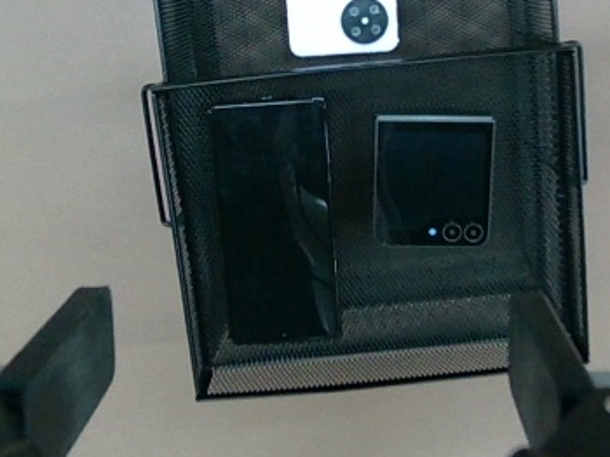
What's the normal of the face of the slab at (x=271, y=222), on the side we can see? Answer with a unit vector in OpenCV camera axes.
[-0.08, 0.36, -0.93]
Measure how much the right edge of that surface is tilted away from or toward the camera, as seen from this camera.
Toward by 8°.
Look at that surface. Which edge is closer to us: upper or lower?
Upper.
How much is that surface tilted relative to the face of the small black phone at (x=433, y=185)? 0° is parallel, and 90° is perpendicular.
2°.
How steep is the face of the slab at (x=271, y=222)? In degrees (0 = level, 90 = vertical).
1°.
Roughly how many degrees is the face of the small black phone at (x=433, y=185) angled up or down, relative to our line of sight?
Down by 19°.
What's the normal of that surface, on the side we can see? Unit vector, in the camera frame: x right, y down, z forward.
[-0.07, 0.39, -0.92]
